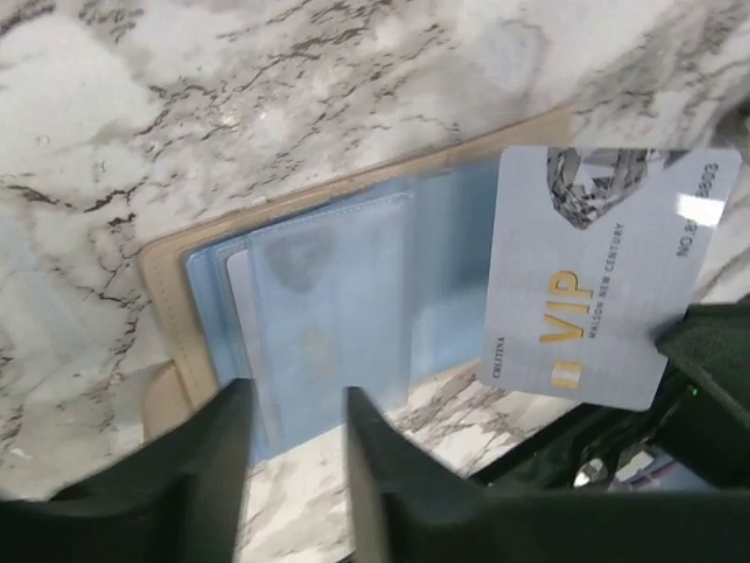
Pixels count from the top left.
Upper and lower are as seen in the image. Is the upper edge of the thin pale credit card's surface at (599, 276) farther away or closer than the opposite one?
closer

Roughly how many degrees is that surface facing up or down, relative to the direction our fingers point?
14° up

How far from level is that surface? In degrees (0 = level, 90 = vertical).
48°

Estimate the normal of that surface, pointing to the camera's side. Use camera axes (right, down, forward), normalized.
(-0.26, 0.48, -0.84)

